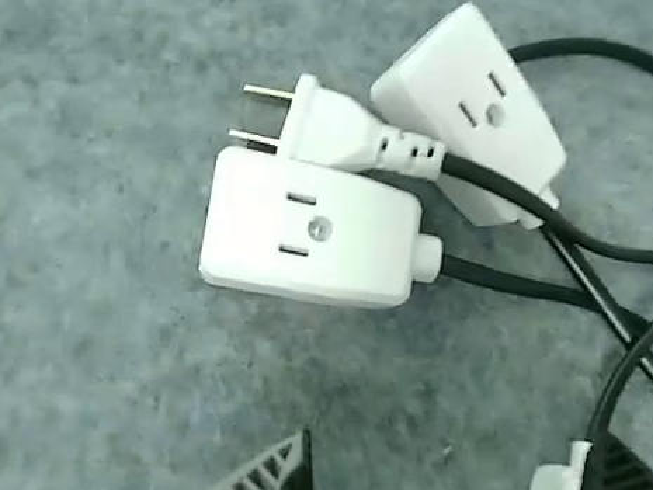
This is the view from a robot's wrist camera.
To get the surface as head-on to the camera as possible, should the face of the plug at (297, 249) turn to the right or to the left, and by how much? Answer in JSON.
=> {"turn": "left", "degrees": 9}
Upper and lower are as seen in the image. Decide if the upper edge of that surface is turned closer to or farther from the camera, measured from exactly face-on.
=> Farther.
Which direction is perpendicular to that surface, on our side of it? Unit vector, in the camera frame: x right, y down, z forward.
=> [0.19, -0.21, -0.96]
